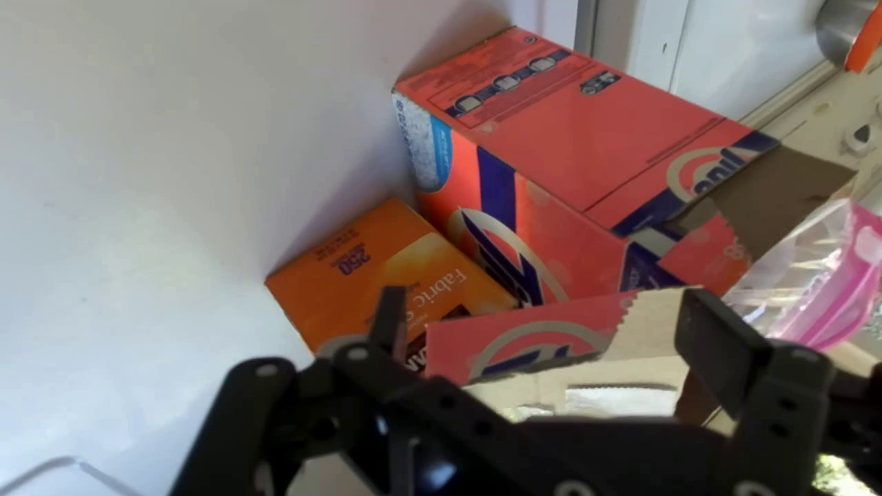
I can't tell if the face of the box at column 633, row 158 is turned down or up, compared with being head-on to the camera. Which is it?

up

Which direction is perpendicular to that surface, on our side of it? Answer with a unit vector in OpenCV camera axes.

(-0.13, -0.68, -0.72)

